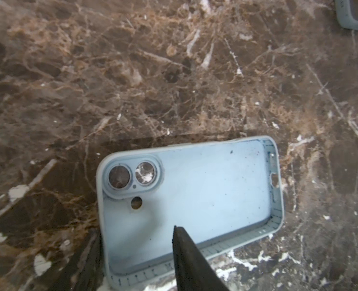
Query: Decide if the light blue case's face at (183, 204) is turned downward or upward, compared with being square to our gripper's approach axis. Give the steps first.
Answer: Normal (right, down, forward): [0.53, -0.03, -0.85]
Fingers: [-0.24, -0.45, 0.86]
Result: up
